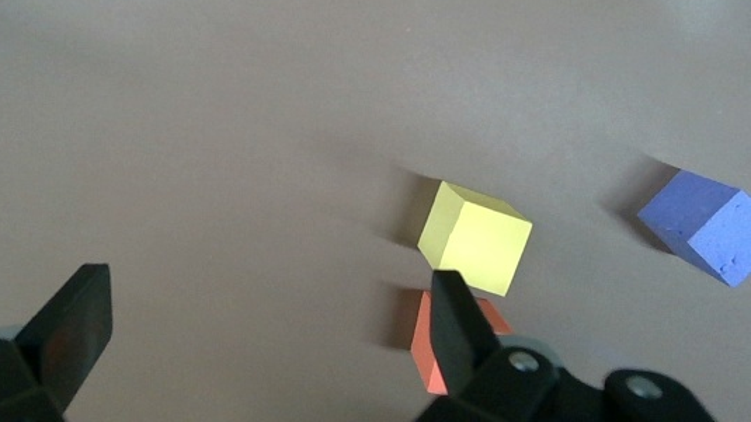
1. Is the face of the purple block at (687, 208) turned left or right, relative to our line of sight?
left
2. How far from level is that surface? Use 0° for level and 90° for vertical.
89°
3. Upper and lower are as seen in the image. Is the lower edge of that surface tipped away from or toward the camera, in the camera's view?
toward the camera
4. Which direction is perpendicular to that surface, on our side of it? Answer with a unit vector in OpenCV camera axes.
x=-0.75, y=-0.56, z=-0.35
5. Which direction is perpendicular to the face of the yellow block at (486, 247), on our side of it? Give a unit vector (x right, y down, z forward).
x=0.18, y=0.33, z=-0.93
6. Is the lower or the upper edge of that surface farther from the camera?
the lower edge
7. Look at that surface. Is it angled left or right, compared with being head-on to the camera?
right
